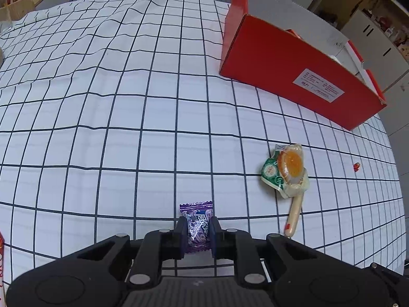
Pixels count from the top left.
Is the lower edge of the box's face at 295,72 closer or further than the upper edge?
Further
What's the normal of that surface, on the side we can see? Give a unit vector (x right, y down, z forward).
(-0.16, 0.91, -0.38)
